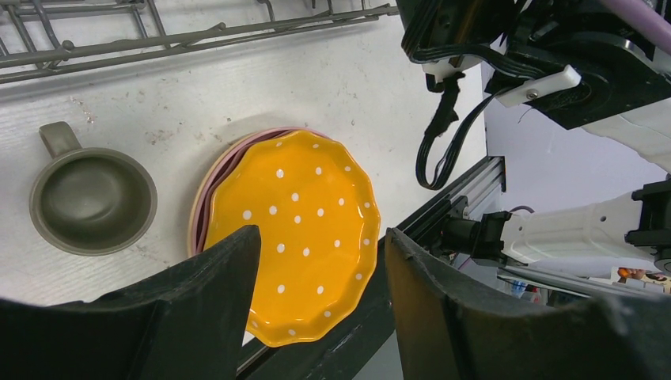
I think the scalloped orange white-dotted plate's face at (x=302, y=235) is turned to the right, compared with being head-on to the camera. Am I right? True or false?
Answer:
true
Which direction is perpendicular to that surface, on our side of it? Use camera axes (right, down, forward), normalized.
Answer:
x=0.66, y=0.00, z=-0.75
